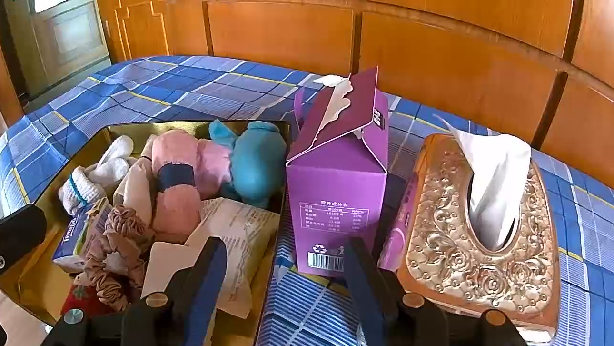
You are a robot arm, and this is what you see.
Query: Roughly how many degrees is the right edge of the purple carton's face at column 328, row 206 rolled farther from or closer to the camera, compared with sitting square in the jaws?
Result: Closer to the camera by 15°
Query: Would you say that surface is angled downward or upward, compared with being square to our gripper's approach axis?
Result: Downward
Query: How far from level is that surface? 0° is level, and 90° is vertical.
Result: 88°
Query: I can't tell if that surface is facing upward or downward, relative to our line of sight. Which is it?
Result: Downward
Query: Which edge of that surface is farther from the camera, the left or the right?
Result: The left edge
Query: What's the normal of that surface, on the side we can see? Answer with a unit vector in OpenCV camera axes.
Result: [-0.20, 0.61, -0.77]
